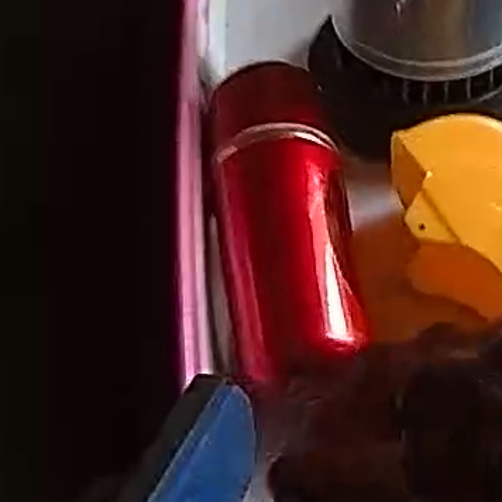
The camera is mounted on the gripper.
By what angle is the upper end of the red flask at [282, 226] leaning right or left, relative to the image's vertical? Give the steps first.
Ends: upper [262, 63]; lower [307, 388]
Result: 8 deg left
